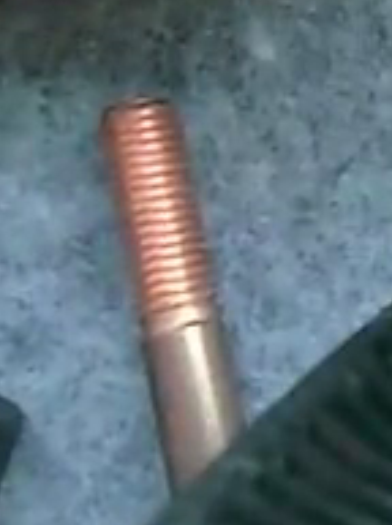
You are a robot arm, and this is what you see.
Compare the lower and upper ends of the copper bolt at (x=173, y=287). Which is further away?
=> Upper.
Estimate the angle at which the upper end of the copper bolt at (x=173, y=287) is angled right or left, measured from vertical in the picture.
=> 11° left.
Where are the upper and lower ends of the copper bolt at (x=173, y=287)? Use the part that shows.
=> (x=138, y=100) and (x=209, y=478)
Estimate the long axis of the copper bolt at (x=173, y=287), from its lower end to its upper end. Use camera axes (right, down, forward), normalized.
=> (-0.20, -0.96, 0.18)
